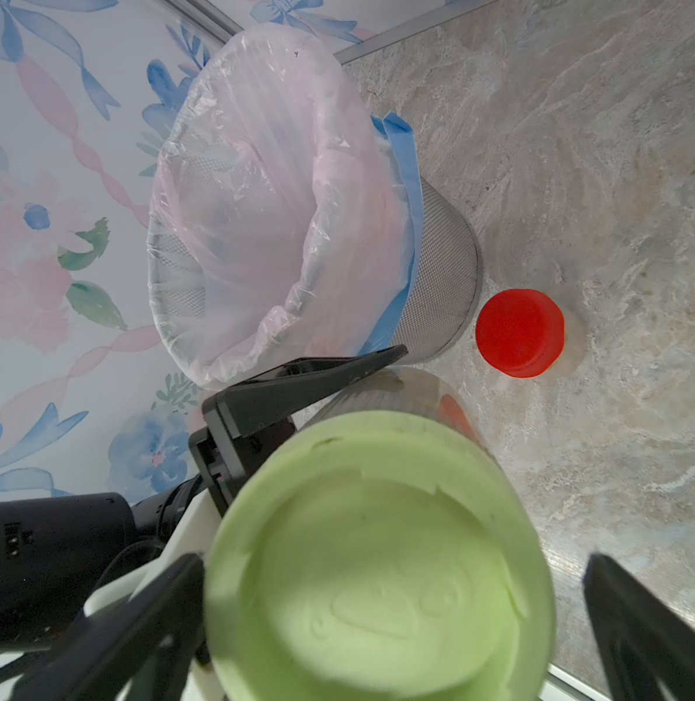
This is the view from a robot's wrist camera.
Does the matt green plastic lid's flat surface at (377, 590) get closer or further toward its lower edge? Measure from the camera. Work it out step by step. Normal (right, down, forward): [-0.19, 0.10, -0.98]
Result: further
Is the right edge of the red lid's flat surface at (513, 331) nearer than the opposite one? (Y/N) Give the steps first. Normal (right, down, forward): [-0.66, -0.01, -0.75]
Result: Y
